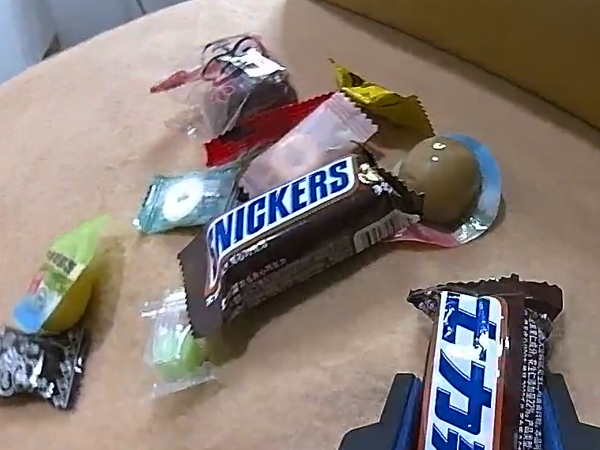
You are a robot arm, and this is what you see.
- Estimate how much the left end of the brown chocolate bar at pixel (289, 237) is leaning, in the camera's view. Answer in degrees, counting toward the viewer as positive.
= 2
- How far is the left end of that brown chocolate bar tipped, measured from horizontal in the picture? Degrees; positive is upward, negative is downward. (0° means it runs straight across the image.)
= -28
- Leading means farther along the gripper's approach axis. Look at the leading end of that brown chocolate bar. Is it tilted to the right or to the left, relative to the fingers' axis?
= right
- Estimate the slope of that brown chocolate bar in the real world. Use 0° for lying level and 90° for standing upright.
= 1 deg
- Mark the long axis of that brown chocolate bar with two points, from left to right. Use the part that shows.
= (176, 299) and (406, 179)
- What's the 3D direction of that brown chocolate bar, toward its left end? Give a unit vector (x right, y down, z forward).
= [-0.89, 0.44, -0.07]
